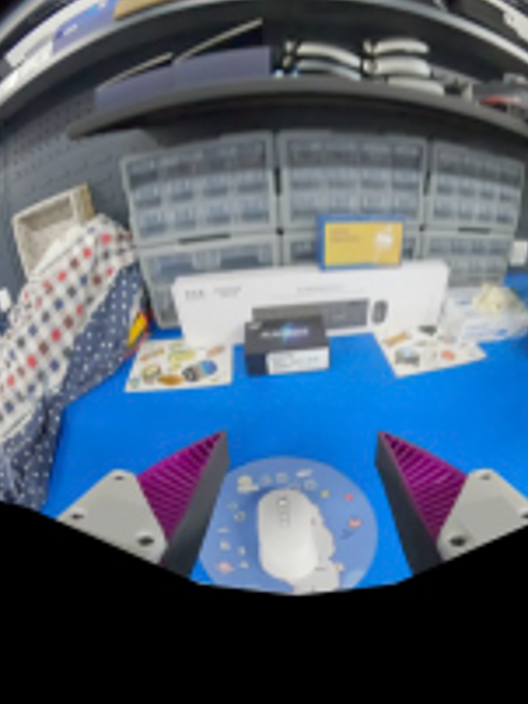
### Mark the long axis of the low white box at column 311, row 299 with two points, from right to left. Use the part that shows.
column 448, row 296 and column 173, row 304

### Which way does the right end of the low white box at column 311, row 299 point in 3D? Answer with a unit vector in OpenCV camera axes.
[1.00, -0.04, -0.03]

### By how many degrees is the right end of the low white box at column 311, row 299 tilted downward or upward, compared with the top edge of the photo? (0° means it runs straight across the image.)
upward by 2 deg

